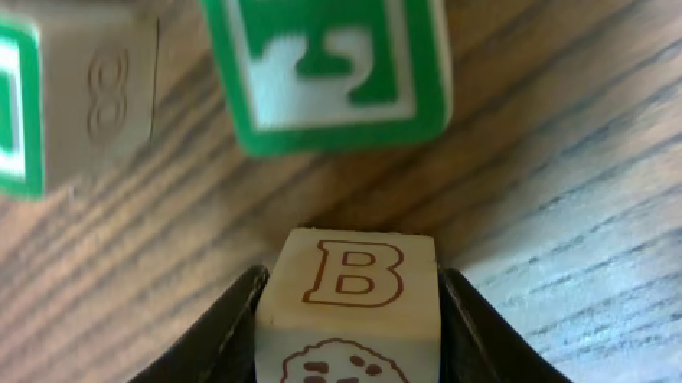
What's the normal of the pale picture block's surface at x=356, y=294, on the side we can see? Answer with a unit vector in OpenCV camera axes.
(0.02, -0.90, -0.44)
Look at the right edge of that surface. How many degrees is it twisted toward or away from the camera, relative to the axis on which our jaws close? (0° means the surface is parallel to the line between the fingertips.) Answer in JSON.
{"direction": "away", "degrees": 1}
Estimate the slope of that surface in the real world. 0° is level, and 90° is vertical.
90°
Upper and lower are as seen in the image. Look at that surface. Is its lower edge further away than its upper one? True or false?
false
